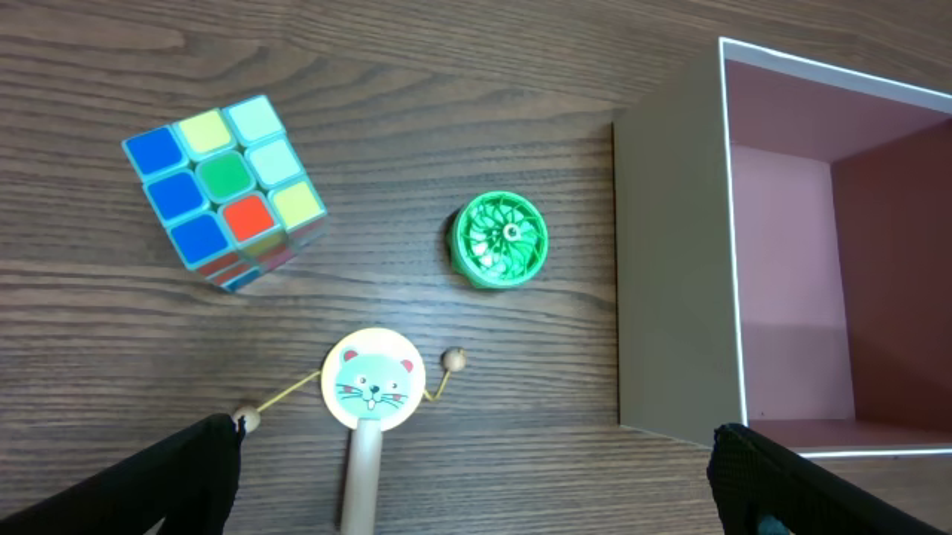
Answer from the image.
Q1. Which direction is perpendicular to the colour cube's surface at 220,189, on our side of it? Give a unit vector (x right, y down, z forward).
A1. x=0.26, y=-0.17, z=-0.95

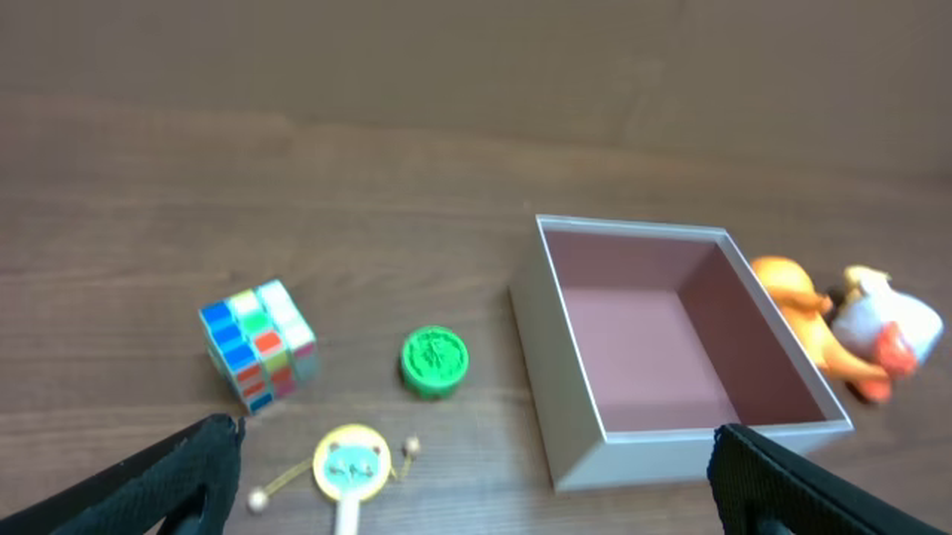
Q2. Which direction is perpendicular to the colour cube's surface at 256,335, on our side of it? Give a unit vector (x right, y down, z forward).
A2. x=0.19, y=-0.67, z=-0.72

